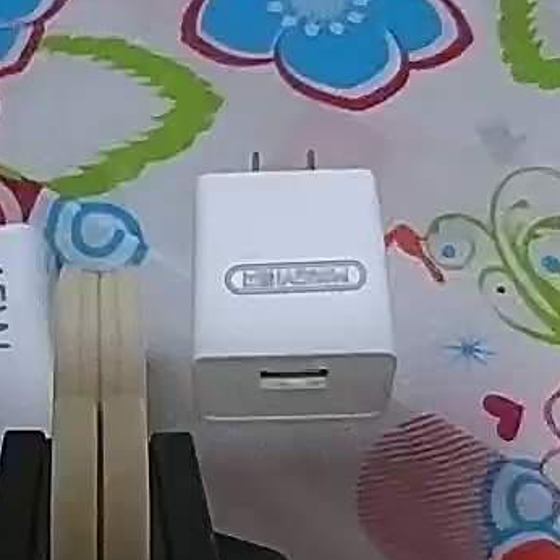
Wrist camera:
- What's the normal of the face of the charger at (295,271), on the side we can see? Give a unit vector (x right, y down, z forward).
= x=0.01, y=-0.56, z=-0.83
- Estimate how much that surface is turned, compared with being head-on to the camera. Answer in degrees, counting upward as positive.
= 34
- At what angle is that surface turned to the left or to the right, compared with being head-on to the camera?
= To the right by 1 degree
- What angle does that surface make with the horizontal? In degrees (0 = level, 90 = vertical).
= 3 degrees
